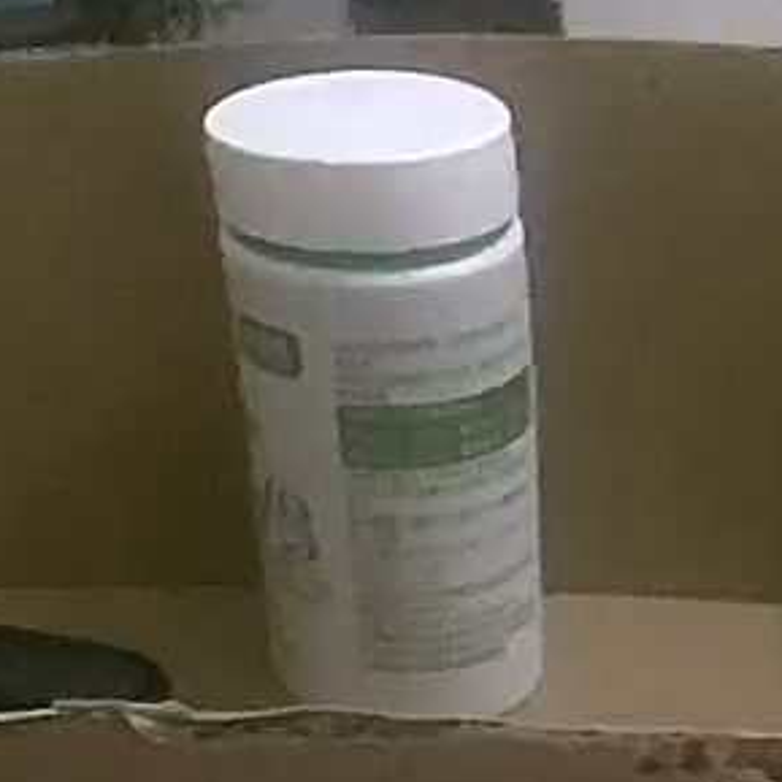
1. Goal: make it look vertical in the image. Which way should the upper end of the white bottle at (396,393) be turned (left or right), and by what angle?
Turn it 5 degrees right
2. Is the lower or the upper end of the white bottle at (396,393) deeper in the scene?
Lower
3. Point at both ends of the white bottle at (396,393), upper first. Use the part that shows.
(359,70) and (414,719)
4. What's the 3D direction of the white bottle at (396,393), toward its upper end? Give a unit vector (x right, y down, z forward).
(-0.04, -0.92, -0.40)
